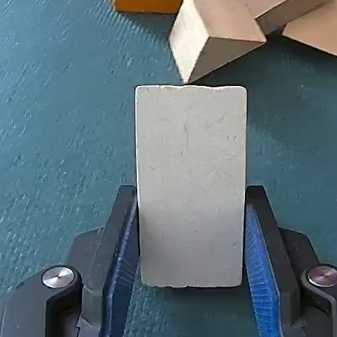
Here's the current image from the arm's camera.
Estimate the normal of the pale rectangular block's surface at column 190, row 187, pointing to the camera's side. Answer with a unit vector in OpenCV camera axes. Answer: x=-0.07, y=0.22, z=-0.97
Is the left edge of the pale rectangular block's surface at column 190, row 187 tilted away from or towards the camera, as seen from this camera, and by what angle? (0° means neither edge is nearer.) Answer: 1 degree away
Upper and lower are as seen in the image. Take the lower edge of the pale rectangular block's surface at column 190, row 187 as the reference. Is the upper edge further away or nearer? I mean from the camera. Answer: nearer
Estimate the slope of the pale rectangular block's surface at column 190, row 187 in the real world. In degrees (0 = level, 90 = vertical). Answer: 44 degrees
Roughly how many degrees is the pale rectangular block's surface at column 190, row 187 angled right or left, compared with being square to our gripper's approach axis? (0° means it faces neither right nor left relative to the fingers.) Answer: 1 degree left
